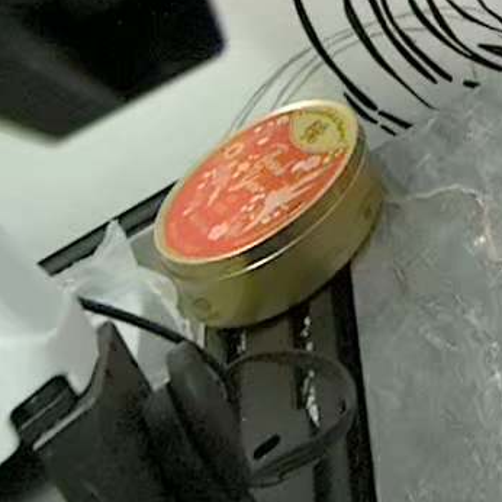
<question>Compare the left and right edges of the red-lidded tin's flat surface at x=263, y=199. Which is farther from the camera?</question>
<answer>left</answer>
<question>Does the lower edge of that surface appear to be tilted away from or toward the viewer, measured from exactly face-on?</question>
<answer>toward</answer>
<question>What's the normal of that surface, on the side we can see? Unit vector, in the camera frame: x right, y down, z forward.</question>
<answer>x=-0.43, y=-0.69, z=-0.59</answer>
